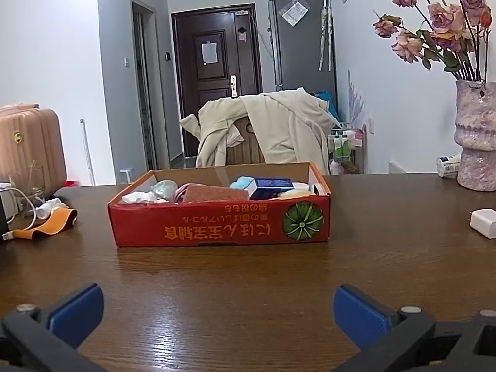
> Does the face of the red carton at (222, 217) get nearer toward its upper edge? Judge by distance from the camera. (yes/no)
yes
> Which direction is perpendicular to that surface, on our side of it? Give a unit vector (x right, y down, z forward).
(-0.06, 0.34, -0.94)
